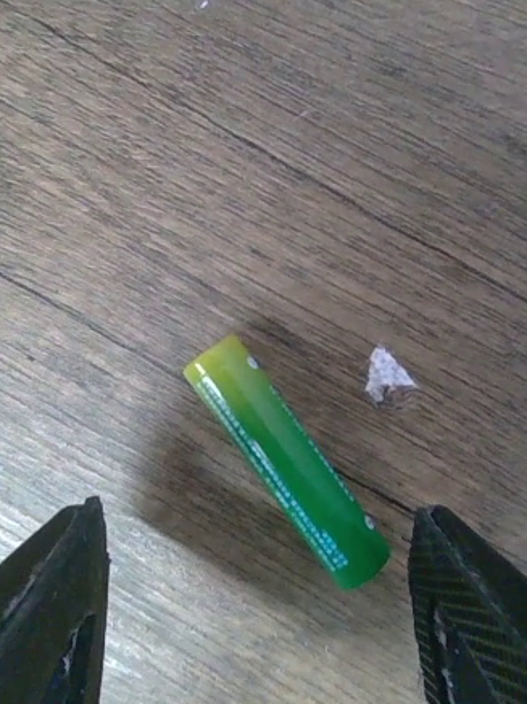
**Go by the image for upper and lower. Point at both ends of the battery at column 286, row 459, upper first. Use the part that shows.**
column 207, row 349 and column 371, row 578

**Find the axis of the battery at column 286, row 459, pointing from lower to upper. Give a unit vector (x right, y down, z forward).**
(-0.59, -0.81, 0.04)

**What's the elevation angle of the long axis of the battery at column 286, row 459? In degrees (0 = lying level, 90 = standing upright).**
2 degrees.

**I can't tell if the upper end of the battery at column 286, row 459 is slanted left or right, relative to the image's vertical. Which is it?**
Left.

